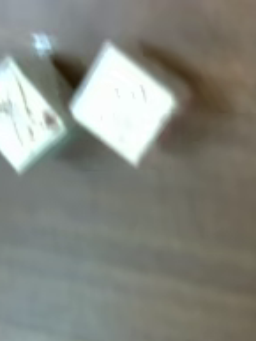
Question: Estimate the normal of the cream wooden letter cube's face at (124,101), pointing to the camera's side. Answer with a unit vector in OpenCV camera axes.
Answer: x=-0.30, y=0.24, z=-0.92

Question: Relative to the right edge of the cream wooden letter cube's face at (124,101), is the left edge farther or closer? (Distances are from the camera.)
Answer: farther

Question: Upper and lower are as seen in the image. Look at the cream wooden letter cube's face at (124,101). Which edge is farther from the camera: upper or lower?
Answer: lower

